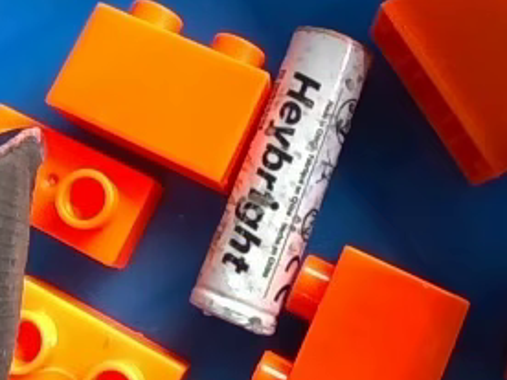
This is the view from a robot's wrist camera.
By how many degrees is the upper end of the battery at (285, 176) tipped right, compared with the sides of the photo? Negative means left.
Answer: 21
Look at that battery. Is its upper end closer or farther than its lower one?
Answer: Farther
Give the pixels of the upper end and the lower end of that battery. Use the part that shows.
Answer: (338, 32) and (229, 323)
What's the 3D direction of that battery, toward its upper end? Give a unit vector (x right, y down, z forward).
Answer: (0.36, -0.93, 0.12)
